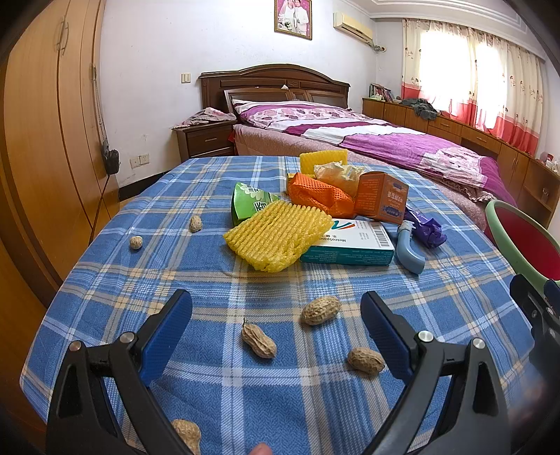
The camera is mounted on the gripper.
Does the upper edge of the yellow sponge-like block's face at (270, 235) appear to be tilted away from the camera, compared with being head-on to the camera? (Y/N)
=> Y
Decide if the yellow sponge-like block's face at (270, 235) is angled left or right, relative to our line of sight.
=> Left.
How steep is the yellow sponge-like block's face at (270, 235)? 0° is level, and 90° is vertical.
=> 15 degrees.
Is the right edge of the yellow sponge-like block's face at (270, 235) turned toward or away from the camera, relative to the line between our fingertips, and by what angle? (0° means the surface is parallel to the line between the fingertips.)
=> Toward by 15 degrees.
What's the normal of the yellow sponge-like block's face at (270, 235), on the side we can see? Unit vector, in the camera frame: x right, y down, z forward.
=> x=-0.25, y=-0.78, z=-0.57
